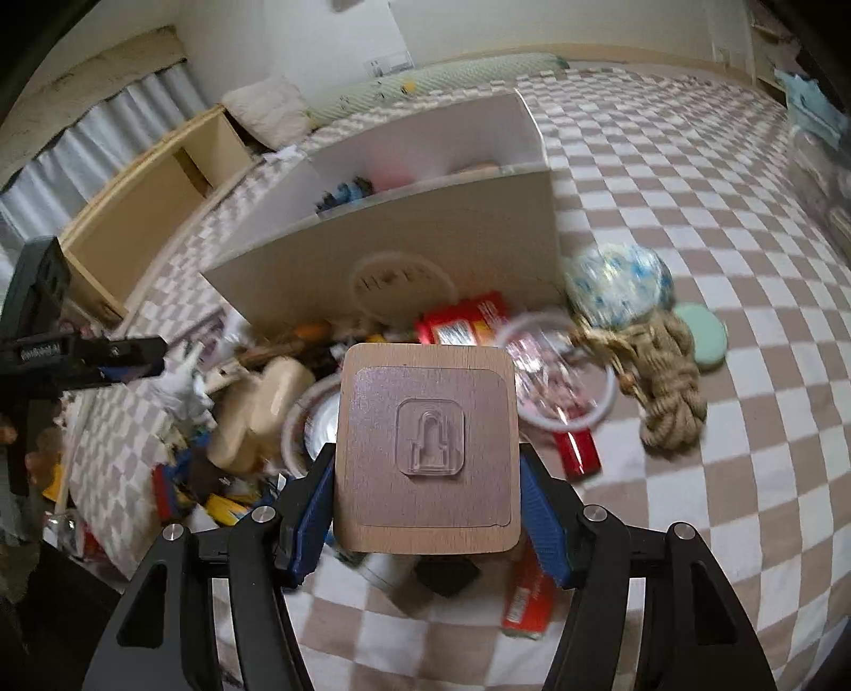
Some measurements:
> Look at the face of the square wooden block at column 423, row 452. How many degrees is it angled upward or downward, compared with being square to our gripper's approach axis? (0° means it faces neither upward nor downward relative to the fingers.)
Upward by 37°.
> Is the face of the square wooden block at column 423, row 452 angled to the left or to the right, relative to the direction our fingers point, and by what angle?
0°.
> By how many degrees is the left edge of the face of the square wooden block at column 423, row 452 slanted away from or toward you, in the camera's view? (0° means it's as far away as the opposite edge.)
Away from me by 1°.
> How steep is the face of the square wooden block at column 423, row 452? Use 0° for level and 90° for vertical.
18°.
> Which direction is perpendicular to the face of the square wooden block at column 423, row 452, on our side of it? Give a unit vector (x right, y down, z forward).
x=-0.01, y=-0.44, z=-0.90
